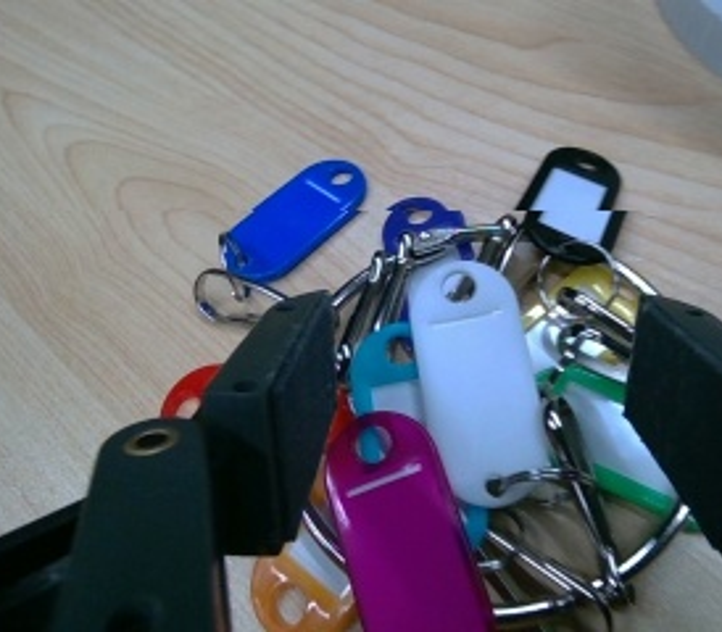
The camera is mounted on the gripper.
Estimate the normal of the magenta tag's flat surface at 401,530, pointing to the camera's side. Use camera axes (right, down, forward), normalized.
(-0.19, -0.46, -0.87)
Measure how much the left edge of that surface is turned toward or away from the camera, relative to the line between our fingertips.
5° away
